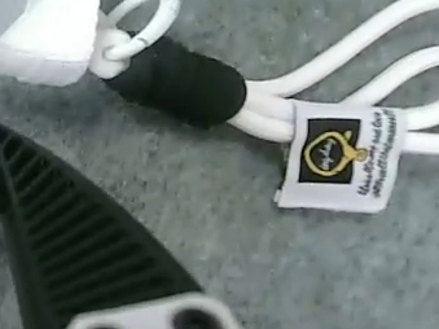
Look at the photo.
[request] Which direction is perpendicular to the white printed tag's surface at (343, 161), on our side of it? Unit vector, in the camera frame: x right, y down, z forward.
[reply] [0.38, 0.30, -0.87]
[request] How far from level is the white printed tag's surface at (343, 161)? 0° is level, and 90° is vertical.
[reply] 12°
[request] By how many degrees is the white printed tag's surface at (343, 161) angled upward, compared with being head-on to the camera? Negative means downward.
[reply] -19
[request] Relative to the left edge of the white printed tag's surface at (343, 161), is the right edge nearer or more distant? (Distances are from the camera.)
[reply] more distant
